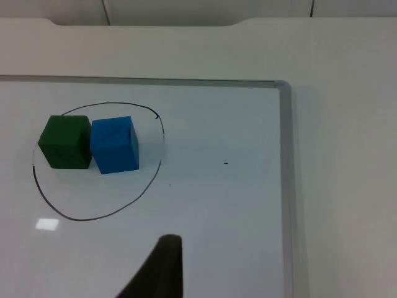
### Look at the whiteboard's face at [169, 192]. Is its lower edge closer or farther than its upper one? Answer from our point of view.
Closer.

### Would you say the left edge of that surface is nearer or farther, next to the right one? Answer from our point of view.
Farther.

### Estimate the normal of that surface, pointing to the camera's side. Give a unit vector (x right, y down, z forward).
(-0.07, -0.67, -0.74)

